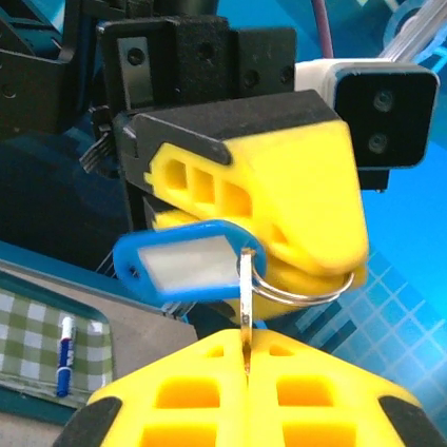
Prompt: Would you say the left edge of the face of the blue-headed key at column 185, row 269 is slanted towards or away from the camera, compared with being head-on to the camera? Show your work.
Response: Normal (right, down, forward): (-0.61, 0.41, -0.68)
Result: away

